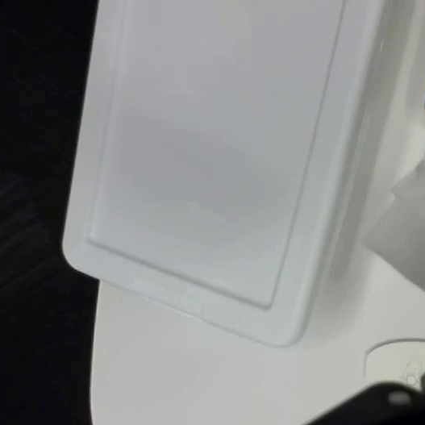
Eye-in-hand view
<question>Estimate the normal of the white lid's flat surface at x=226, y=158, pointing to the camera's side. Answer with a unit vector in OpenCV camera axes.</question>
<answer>x=-0.58, y=0.01, z=-0.81</answer>
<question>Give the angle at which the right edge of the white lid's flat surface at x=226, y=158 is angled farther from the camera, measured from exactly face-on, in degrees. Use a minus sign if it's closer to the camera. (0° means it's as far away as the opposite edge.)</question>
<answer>-34</answer>
